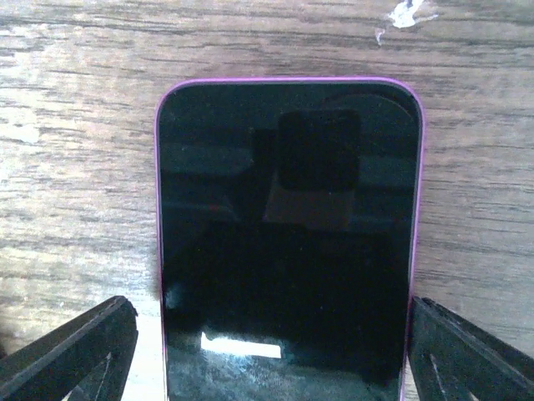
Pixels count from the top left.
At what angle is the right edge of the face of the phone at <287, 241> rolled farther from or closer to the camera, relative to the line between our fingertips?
Closer by 6°.
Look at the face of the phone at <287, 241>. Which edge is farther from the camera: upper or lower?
Lower.
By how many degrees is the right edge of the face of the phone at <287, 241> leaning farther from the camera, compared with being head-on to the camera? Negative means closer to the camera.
-3
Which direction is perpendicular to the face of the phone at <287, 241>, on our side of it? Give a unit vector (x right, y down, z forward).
[-0.11, 0.15, -0.98]
